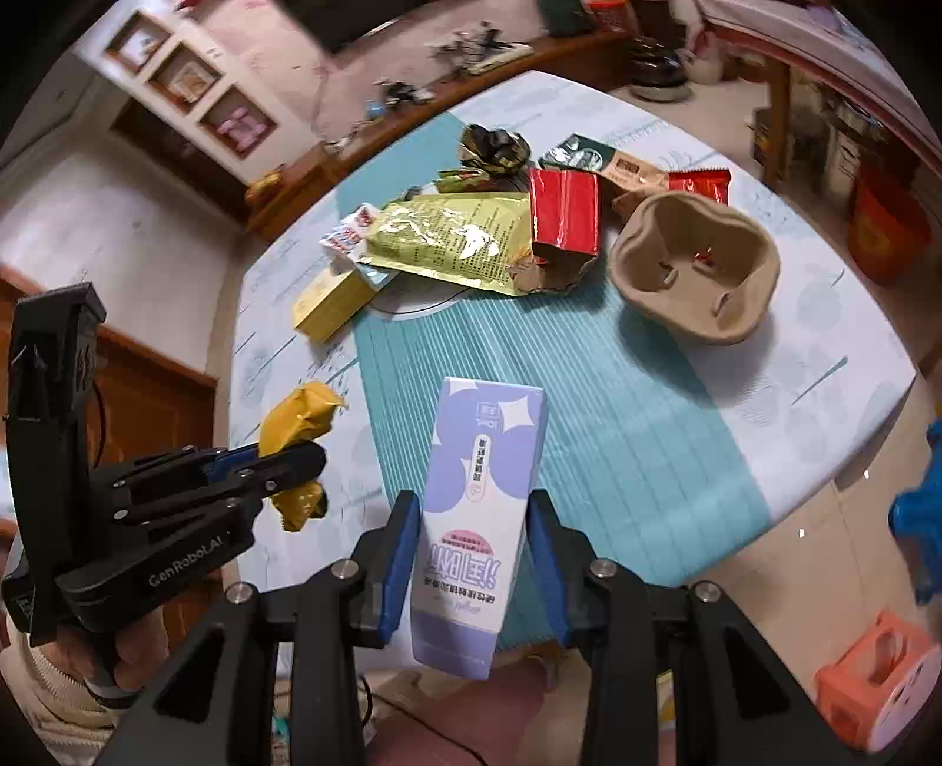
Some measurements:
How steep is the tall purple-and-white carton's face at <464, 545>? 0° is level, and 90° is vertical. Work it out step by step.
Normal (right, down, forward): x=-0.32, y=-0.18, z=-0.93
Up: x=-0.43, y=-0.36, z=-0.83
Result: 14 degrees
